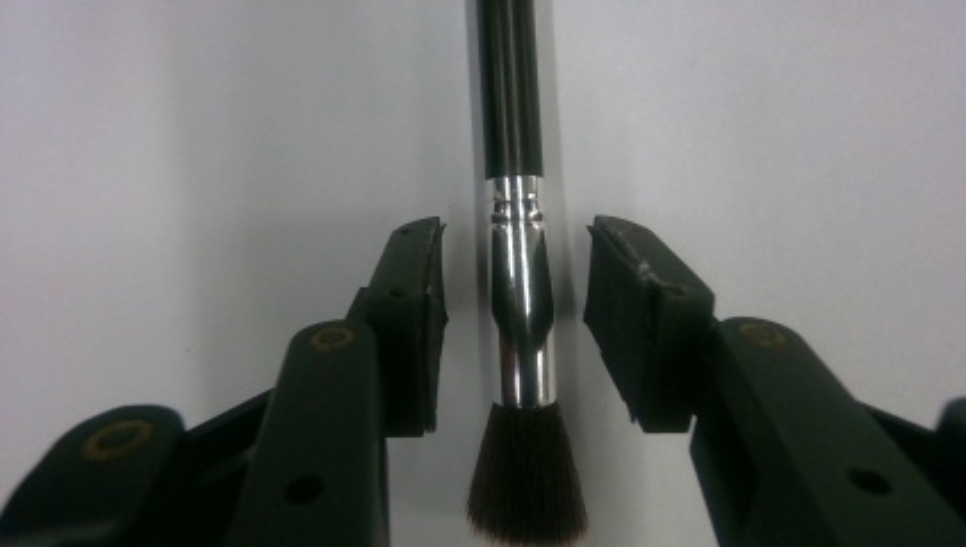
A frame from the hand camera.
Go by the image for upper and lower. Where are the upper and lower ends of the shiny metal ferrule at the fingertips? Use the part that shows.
(511, 177) and (530, 407)
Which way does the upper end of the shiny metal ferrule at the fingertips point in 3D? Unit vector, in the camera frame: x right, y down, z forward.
[-0.08, -1.00, 0.02]
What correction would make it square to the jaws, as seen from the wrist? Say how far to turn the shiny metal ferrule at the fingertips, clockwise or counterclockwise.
Turn it clockwise by 5°
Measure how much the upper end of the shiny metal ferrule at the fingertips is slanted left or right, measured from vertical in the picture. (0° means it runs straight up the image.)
Left by 5°
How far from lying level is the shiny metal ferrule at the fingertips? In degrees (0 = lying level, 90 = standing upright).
5°
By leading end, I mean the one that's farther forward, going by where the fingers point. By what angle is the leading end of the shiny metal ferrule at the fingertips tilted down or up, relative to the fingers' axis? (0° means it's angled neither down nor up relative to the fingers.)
Up by 71°
